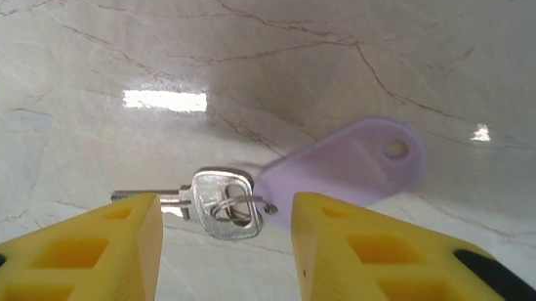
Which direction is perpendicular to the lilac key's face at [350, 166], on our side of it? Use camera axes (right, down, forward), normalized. (-0.19, 0.51, -0.84)
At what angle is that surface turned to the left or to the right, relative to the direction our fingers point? 17° to the left
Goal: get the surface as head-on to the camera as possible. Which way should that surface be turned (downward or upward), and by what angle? turn it 33° upward
